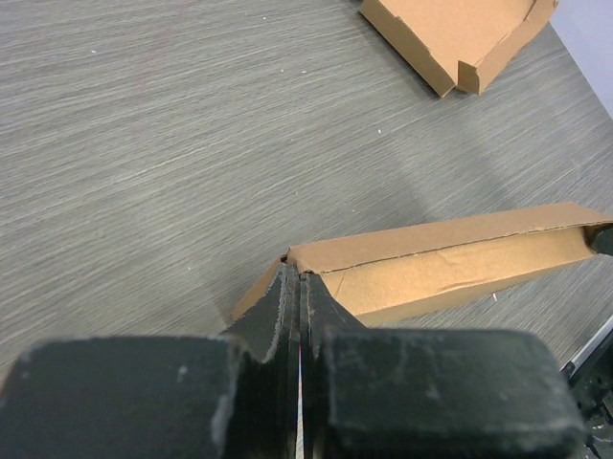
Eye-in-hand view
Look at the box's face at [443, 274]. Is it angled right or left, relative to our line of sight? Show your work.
Normal (right, down, forward): x=0.34, y=-0.27, z=-0.90
Result: right
